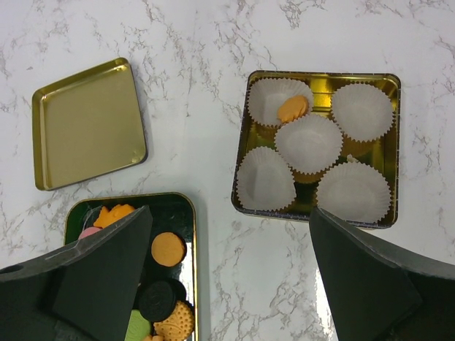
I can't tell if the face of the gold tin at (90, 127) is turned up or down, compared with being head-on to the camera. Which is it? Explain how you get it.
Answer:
Normal (right, down, forward): (-0.21, -0.24, -0.95)
Result: Up.
